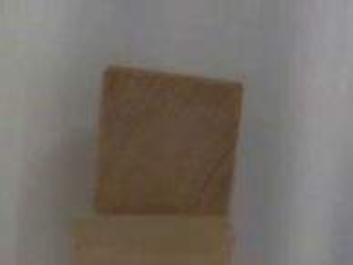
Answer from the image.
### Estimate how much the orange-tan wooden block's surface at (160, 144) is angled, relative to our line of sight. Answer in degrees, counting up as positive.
9

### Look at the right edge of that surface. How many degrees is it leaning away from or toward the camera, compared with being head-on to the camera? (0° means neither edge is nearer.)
3° away from the camera

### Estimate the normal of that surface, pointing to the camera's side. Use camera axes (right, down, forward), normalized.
[0.06, -0.16, -0.98]

